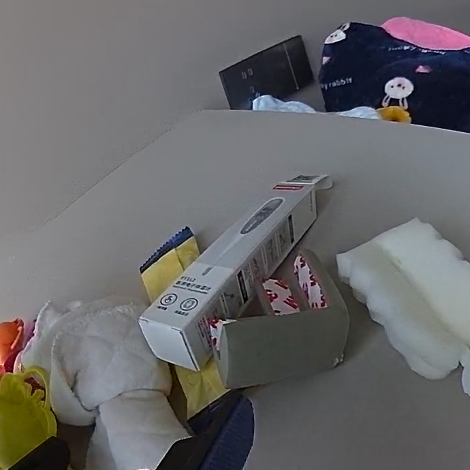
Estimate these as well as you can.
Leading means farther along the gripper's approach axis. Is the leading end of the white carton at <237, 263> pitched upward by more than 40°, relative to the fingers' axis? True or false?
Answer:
false
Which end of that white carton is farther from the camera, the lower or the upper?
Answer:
upper
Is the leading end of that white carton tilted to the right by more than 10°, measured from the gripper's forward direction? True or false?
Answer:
true
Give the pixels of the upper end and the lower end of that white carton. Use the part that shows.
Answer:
<325, 175> and <155, 355>
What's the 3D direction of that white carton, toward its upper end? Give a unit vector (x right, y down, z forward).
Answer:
x=0.54, y=-0.50, z=0.68
